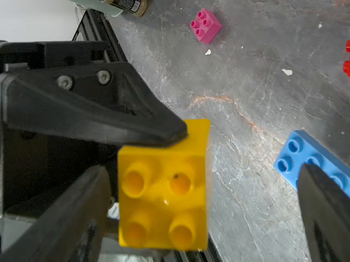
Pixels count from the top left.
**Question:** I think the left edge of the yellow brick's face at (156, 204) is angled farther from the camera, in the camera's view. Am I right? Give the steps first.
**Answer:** Normal (right, down, forward): (-0.22, 0.35, -0.91)
Result: Yes.

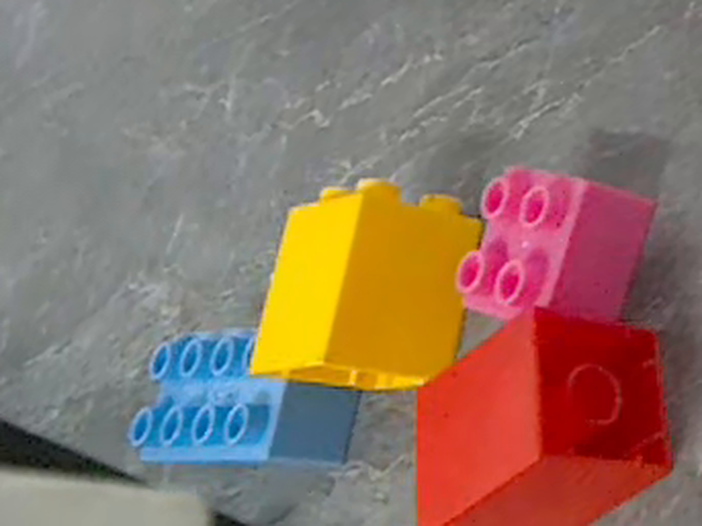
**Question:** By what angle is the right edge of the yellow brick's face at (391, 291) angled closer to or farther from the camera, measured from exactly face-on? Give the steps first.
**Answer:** Normal (right, down, forward): (0.48, -0.06, -0.88)
Result: Farther from the camera by 30 degrees.

